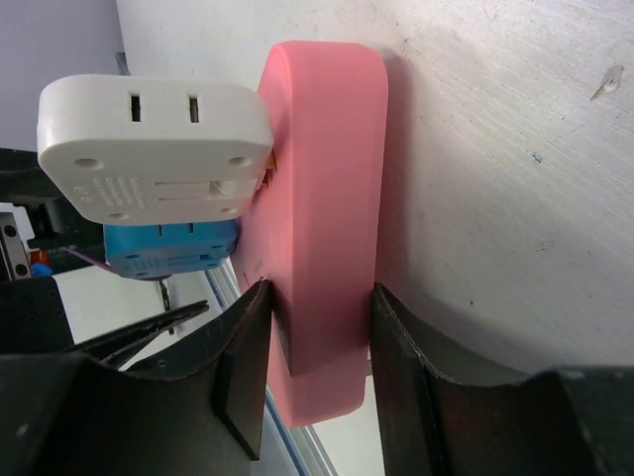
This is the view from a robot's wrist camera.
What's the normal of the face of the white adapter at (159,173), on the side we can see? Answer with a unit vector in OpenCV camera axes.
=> x=0.20, y=0.95, z=-0.25
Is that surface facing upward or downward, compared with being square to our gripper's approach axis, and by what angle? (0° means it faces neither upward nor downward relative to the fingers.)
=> Down by 26°.
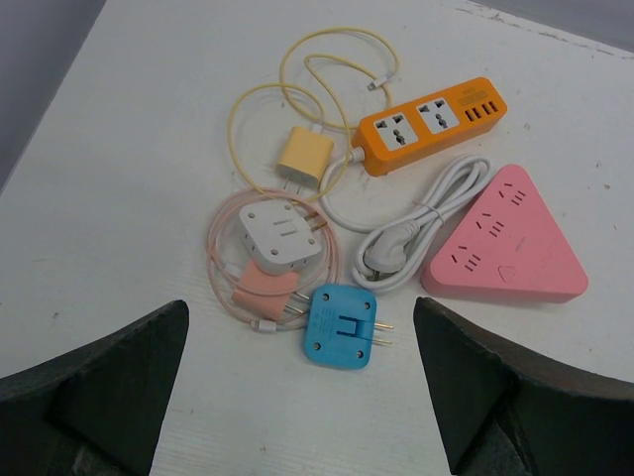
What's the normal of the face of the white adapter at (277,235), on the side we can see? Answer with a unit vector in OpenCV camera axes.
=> x=0.29, y=-0.61, z=-0.74
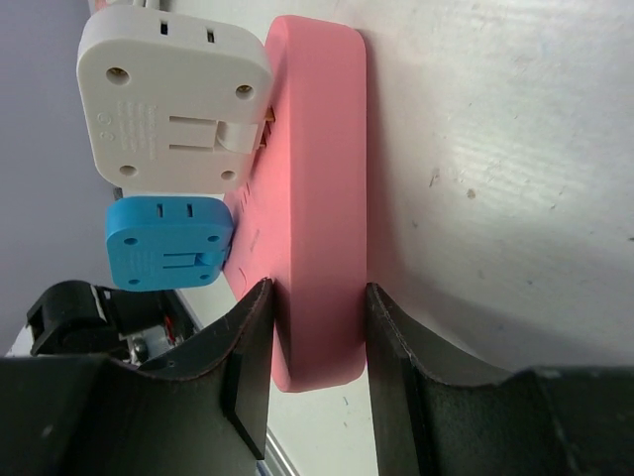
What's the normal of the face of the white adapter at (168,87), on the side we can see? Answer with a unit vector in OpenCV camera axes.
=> x=0.22, y=0.85, z=-0.48
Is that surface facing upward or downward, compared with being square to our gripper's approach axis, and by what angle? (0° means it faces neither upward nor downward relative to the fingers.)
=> Down by 11°.
